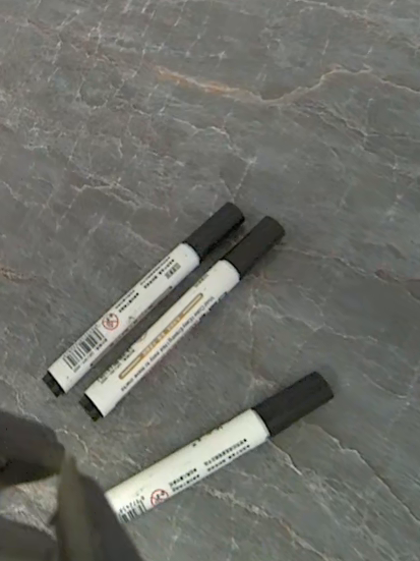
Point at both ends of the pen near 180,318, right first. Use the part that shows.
277,221 and 86,412
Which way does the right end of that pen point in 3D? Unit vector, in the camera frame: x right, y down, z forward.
x=0.68, y=-0.67, z=0.30
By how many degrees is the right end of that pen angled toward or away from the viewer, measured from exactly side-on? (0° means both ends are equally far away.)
14 deg away
